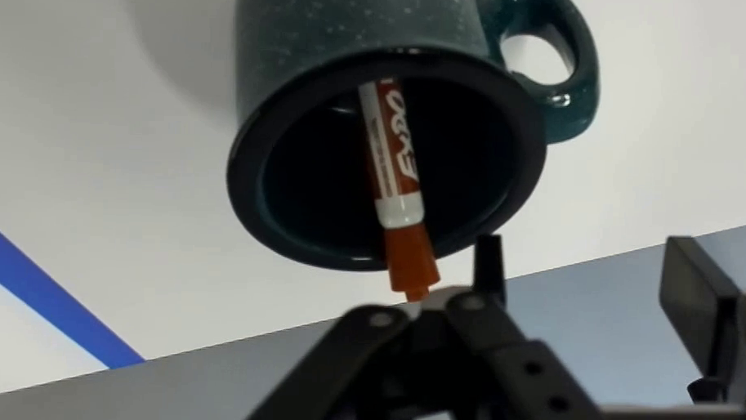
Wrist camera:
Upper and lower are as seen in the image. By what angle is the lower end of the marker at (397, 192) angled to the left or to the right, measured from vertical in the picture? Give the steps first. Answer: Ends: lower (415, 302); upper (378, 79)
Result: 9° right.
